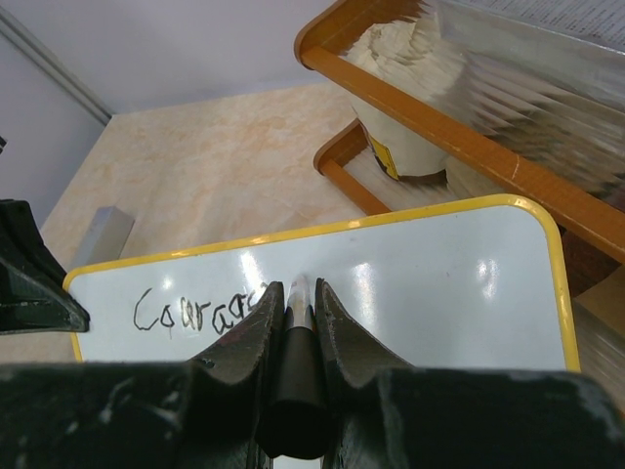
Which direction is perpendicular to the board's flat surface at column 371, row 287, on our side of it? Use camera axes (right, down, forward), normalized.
x=-0.36, y=0.09, z=-0.93
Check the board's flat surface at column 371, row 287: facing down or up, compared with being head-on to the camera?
down
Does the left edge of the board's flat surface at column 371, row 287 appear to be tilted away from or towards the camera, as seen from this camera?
away from the camera
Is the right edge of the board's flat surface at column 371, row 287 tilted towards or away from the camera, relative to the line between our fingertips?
towards the camera
